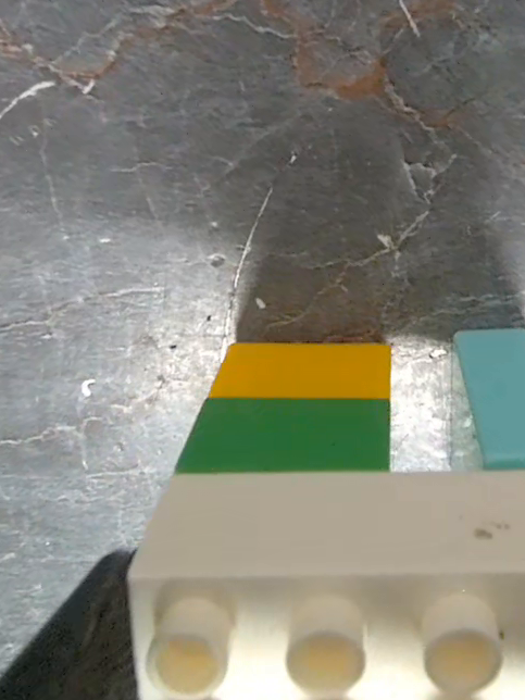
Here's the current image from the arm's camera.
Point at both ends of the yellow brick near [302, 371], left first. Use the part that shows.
[210, 371] and [392, 371]
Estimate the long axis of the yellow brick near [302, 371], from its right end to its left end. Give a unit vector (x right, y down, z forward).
x=-0.99, y=-0.02, z=0.10
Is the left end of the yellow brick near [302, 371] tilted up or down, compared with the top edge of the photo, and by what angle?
0 degrees
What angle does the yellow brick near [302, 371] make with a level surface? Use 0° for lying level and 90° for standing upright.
0 degrees
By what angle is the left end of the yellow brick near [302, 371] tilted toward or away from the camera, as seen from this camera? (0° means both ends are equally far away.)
3 degrees away
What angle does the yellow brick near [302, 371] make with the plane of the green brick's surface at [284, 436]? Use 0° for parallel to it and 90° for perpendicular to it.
0 degrees
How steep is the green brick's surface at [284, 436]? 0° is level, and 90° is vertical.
89 degrees
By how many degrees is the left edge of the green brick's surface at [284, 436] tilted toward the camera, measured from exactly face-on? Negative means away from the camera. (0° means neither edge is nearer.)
-2
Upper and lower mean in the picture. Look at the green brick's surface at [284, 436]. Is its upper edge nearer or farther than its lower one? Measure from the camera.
farther
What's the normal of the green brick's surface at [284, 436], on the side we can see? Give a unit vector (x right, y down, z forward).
x=-0.02, y=-0.89, z=-0.46
